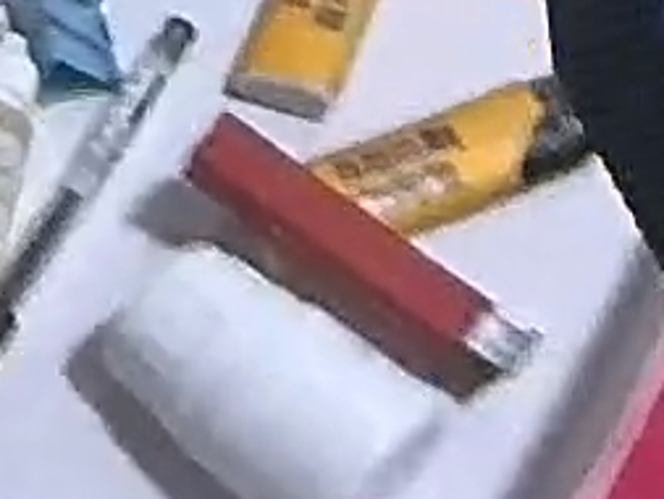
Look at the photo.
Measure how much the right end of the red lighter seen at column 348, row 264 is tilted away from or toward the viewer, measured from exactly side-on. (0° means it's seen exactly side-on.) 1 degree away.
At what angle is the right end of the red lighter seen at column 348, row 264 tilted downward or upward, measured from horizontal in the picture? 37 degrees down.
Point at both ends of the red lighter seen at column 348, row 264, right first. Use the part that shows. column 503, row 379 and column 194, row 146
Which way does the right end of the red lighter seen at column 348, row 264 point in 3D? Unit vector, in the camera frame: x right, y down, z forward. x=0.78, y=0.62, z=0.01
